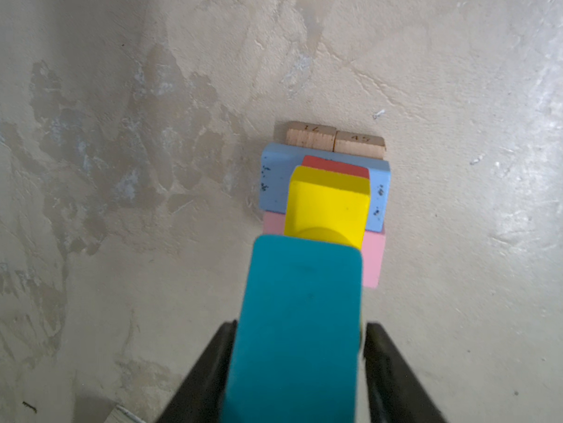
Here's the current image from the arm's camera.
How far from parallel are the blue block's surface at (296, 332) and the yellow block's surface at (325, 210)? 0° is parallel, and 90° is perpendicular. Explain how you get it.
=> Normal (right, down, forward): [-0.05, -0.33, -0.94]
Other normal: [-0.24, 0.43, -0.87]
Result: 46 degrees.
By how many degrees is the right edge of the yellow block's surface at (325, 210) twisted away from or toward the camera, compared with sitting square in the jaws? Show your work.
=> Normal (right, down, forward): [-0.24, 0.43, -0.87]
Line between the fingertips: [1.00, 0.00, -0.05]
Result: 11 degrees toward.
